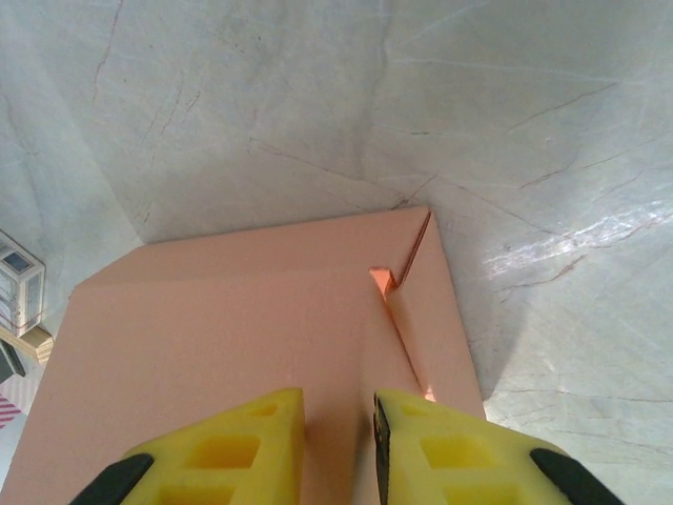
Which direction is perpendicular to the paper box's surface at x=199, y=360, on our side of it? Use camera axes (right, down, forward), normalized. (-0.48, -0.41, -0.78)
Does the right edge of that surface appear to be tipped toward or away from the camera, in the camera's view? Toward
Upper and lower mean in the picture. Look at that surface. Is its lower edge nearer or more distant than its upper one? Nearer
